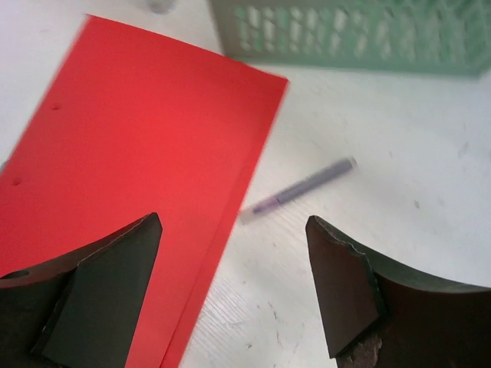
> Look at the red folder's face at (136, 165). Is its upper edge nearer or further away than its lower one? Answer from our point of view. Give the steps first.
Normal (right, down, forward): [-0.05, -0.21, -0.98]
Result: Further away
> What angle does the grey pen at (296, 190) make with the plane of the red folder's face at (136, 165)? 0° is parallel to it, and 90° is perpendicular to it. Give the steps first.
Ends: right (355, 160); left (240, 219)
Axis, left to right (right, down, forward): [0.89, -0.46, -0.01]
Other normal: [-0.05, -0.21, -0.98]
Result: 3°
